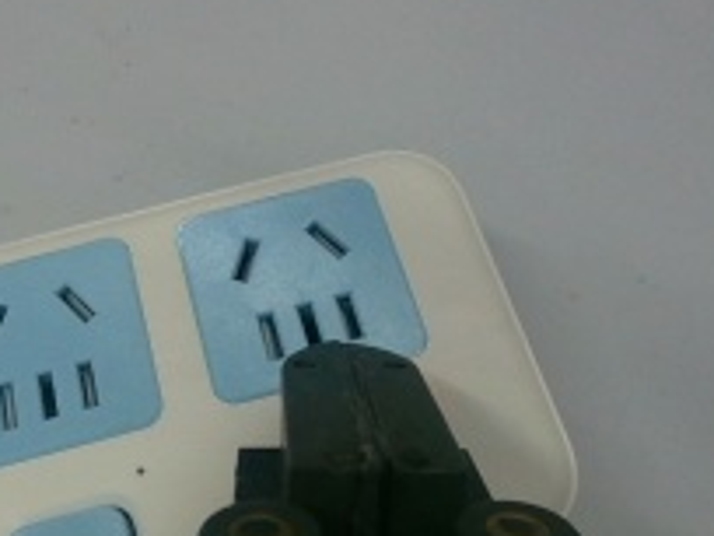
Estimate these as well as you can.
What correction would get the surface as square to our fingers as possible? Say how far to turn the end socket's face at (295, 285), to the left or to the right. turn it 4 degrees right
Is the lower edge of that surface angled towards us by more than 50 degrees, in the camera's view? no
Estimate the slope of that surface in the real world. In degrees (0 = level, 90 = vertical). 1 degree
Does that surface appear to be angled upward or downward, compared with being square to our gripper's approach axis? up
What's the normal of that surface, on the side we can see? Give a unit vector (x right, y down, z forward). [0.05, -0.49, -0.87]
